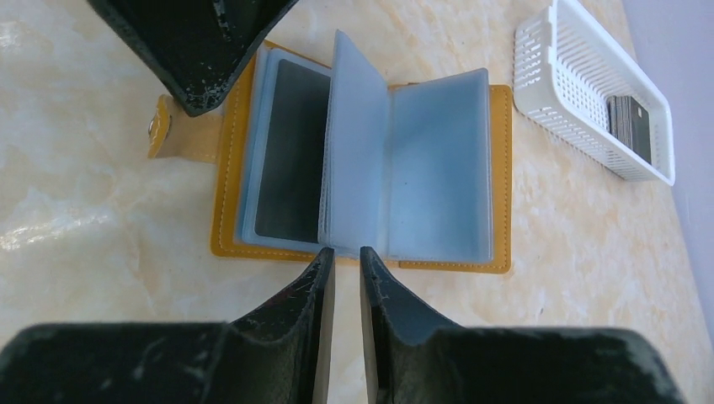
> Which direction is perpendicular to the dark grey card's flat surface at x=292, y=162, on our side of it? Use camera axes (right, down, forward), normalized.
(0.58, -0.09, -0.81)
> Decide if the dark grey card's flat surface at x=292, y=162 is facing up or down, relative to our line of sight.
Up.
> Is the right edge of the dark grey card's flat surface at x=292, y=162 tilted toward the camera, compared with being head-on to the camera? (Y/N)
N
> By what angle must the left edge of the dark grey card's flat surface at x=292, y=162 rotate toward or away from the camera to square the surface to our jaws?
Turn it 35° away from the camera.
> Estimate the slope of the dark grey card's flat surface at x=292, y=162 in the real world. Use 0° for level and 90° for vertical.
1°.
